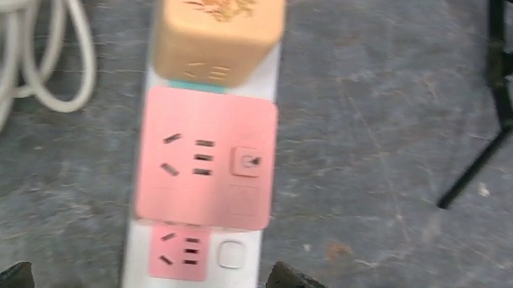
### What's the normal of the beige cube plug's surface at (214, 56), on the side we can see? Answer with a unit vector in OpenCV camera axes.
(-0.05, 0.96, -0.28)

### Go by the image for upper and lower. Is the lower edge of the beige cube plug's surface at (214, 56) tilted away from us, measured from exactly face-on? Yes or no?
Yes.

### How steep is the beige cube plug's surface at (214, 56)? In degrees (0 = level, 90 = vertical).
88 deg.

